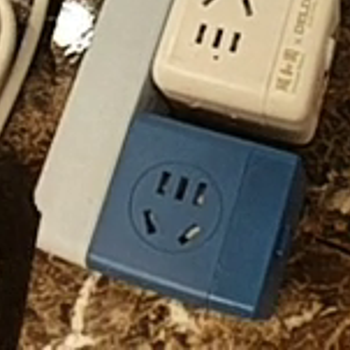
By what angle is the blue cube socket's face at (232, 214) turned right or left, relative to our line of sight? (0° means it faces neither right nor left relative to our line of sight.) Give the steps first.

Normal (right, down, forward): [-0.21, -0.21, -0.96]
Result: Left by 8°

